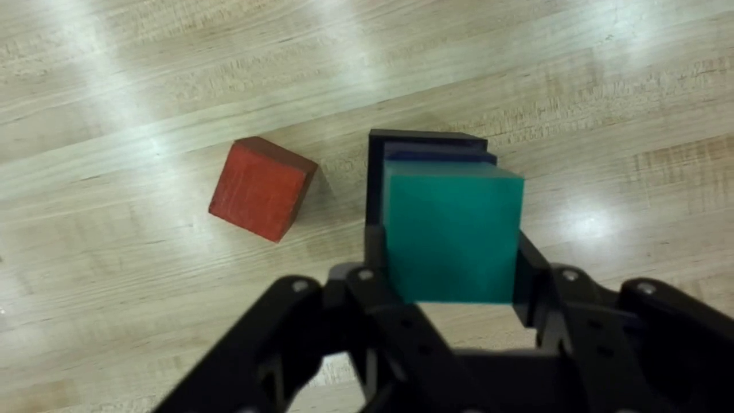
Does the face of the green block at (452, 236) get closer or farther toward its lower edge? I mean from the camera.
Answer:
farther
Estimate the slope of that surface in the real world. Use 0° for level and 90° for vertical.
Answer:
5°
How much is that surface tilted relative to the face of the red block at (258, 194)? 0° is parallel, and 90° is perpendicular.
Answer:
4°
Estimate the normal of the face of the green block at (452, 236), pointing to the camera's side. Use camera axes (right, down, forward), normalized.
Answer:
[-0.09, 0.15, -0.98]
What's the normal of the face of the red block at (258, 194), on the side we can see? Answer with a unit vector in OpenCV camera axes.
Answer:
[-0.08, 0.23, -0.97]
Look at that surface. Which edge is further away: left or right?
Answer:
left
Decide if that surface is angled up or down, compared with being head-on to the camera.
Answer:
down
